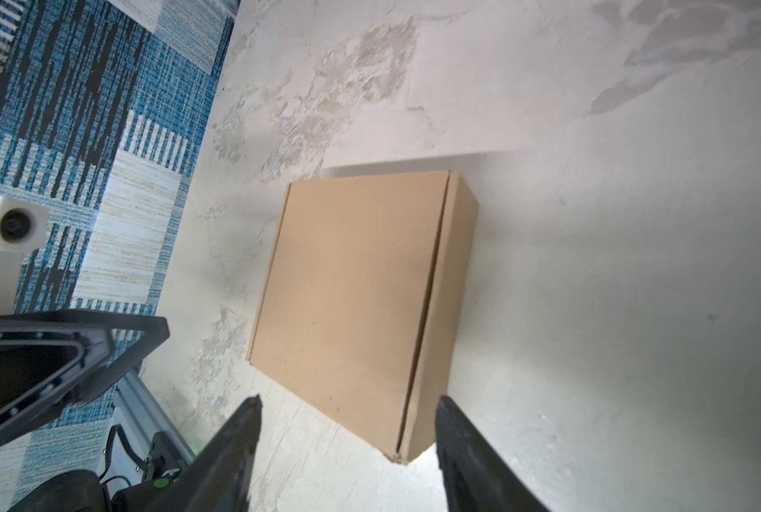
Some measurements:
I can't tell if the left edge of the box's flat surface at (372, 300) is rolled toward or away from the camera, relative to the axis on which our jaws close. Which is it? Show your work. Normal (right, down, forward): [-0.51, -0.20, -0.84]
Line between the fingertips: [0.99, 0.00, 0.13]
Result: Away
